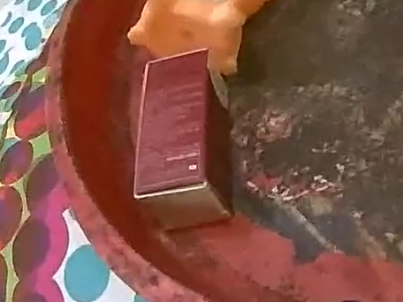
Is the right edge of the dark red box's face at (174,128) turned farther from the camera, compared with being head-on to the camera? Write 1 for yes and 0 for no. 0
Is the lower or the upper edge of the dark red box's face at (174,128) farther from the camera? Upper
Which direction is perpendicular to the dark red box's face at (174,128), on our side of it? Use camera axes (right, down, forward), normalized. (-0.35, -0.51, -0.78)
